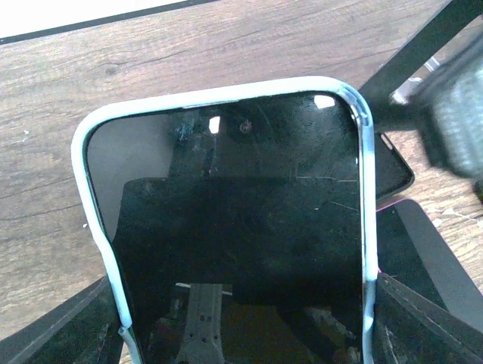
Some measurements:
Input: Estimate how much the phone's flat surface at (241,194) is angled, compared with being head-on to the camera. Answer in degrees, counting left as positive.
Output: 0
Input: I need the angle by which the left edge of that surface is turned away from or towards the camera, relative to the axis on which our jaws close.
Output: 0 degrees
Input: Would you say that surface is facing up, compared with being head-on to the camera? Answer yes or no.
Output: No
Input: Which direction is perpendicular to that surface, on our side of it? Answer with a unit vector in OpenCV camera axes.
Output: x=-0.01, y=0.24, z=-0.97
